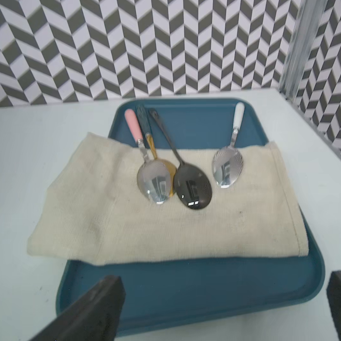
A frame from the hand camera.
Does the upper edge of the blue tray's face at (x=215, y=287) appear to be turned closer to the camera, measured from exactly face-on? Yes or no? no
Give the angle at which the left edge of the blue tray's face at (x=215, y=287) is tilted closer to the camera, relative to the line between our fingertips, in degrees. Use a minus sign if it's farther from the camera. 5
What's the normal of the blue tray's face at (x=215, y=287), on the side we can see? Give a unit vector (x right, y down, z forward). [-0.01, -0.74, -0.67]
